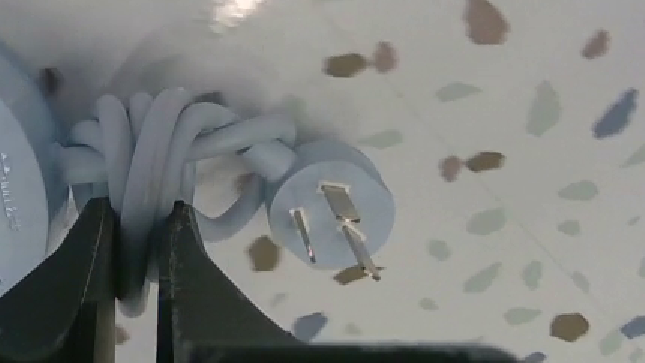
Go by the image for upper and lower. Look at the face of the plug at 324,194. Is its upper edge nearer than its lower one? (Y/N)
Y
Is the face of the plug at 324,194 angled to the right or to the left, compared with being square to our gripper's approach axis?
to the left
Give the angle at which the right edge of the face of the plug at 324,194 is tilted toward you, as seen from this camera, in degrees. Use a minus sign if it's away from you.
-8
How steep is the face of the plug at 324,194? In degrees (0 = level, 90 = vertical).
18 deg
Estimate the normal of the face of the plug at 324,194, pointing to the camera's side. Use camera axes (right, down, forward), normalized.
(0.13, 0.26, -0.96)
